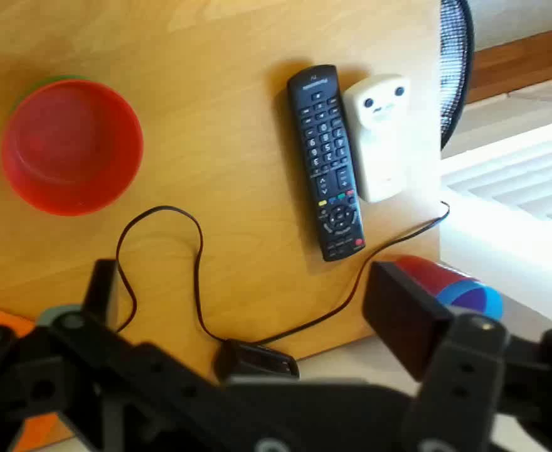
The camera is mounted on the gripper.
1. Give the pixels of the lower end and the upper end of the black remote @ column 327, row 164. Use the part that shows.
column 345, row 258 and column 309, row 67
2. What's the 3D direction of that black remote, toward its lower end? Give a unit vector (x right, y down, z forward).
[0.21, 0.86, 0.47]
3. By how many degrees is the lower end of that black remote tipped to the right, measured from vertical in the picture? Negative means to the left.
11
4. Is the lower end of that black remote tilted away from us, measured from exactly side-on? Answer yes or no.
yes
